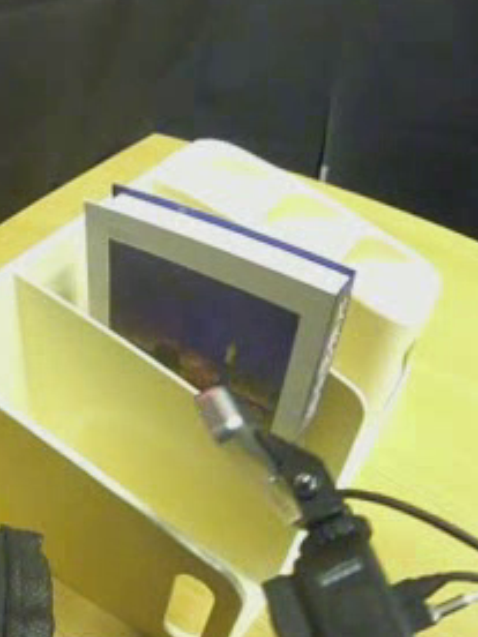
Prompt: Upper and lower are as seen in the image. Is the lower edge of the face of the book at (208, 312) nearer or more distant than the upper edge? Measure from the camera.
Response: more distant

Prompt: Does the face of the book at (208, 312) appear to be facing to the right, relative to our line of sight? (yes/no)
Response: no

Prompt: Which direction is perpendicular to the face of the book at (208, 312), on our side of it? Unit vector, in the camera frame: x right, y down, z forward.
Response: x=-0.51, y=0.45, z=-0.73

